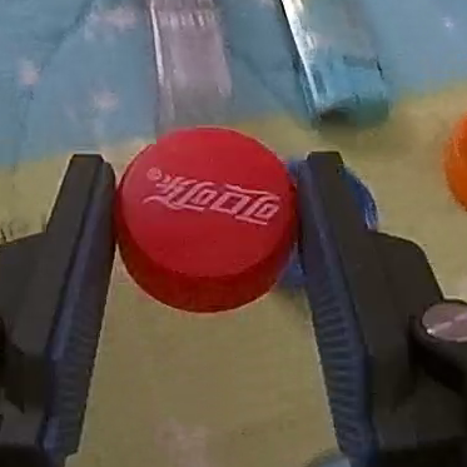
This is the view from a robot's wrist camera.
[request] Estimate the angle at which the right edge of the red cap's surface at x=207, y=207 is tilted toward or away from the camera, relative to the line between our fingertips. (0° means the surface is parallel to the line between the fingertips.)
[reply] 3° toward
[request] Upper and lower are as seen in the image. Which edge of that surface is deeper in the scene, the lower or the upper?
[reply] upper
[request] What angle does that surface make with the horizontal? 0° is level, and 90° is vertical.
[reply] 7°
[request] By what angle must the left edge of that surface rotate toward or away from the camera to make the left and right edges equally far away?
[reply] turn it 3° toward the camera
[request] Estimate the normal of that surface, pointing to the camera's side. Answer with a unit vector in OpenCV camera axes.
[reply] [-0.02, -0.44, -0.90]
